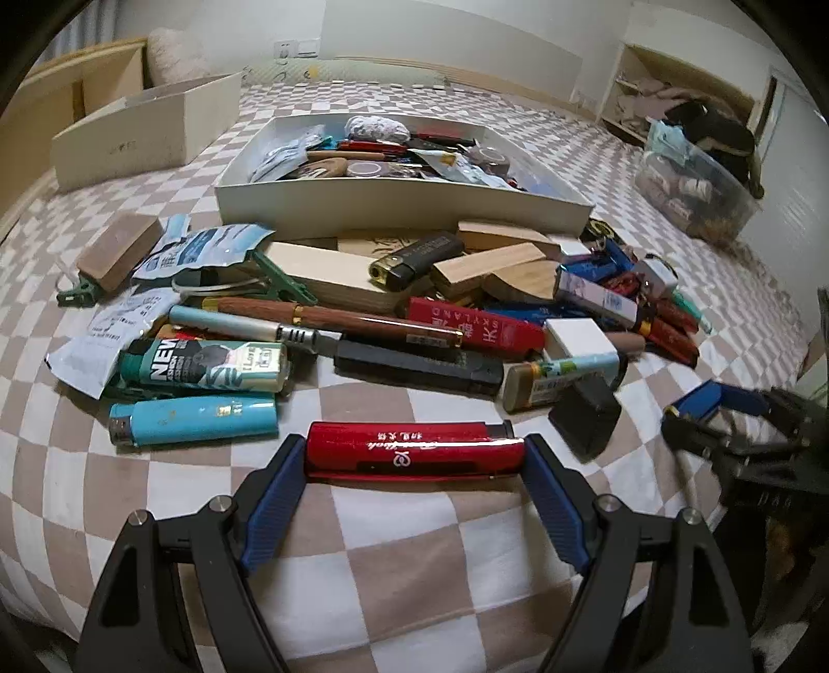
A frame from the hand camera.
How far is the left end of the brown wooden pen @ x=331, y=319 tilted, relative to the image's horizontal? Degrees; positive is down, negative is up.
-9
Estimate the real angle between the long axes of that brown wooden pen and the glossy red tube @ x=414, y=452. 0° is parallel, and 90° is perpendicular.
11°
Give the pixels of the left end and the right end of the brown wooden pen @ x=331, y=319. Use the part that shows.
x=202, y=300 and x=462, y=342
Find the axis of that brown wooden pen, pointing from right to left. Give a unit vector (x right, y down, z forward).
[-0.99, -0.17, 0.01]
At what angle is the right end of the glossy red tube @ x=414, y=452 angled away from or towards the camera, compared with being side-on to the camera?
2° away
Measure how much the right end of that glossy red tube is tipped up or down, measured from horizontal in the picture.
1° up
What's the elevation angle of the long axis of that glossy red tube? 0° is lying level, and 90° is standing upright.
9°
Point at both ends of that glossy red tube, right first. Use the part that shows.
x=523, y=446 and x=305, y=451
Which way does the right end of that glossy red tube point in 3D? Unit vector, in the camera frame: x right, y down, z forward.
[1.00, -0.01, 0.03]
